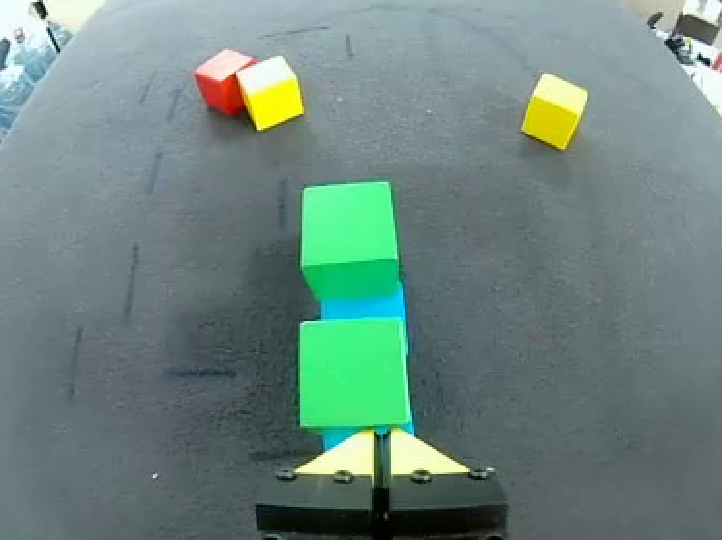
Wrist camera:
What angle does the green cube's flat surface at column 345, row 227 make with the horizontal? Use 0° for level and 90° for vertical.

1 degree.

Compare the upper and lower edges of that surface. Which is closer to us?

The lower edge.

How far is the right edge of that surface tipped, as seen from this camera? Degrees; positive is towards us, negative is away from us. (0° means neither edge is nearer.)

7

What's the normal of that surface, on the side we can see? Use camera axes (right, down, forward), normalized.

(-0.07, -0.45, -0.89)

